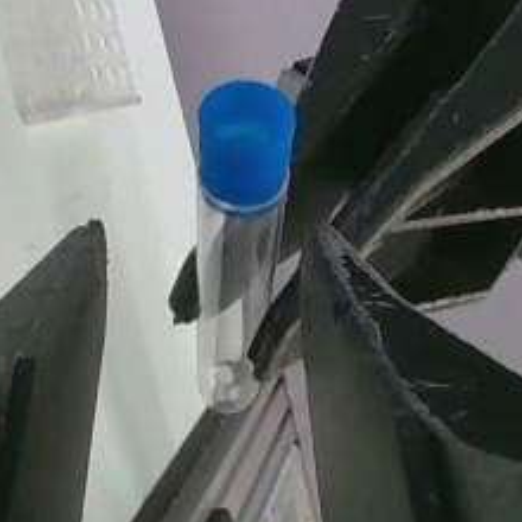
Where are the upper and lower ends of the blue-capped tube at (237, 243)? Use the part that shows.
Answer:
(256, 81) and (217, 411)
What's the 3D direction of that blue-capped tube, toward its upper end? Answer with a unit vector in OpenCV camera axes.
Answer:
(0.09, -0.57, -0.82)
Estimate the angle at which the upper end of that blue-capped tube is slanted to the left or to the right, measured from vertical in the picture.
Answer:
7 degrees right.
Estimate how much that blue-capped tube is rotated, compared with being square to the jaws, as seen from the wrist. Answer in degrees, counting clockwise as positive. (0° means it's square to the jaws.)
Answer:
3
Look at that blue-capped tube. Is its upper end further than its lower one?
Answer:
No.
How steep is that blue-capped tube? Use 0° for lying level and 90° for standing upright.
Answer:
24 degrees.
